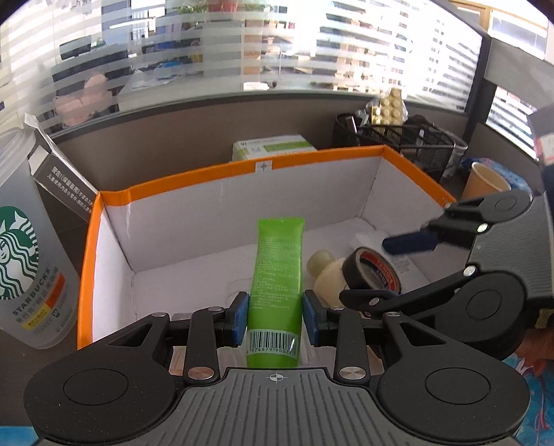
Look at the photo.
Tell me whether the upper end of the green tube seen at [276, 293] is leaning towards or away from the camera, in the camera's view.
Away
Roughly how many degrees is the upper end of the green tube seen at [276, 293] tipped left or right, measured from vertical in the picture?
3° right
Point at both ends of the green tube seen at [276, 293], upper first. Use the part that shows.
[280, 216] and [272, 369]
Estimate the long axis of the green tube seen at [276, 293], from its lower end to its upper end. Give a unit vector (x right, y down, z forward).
x=0.04, y=-0.65, z=0.76
